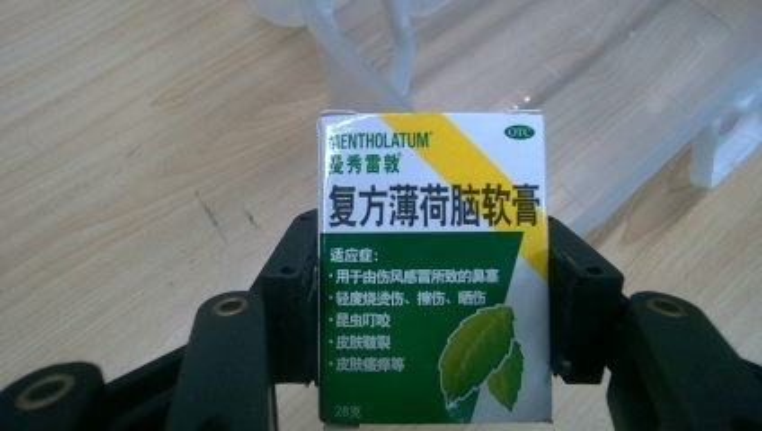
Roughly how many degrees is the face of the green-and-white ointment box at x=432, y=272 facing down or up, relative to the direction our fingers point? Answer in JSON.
{"direction": "up", "degrees": 24}
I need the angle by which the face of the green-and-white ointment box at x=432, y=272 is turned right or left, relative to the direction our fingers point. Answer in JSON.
{"direction": "left", "degrees": 1}
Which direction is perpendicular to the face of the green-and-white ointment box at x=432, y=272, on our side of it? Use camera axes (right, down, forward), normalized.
(-0.02, -0.11, -0.99)
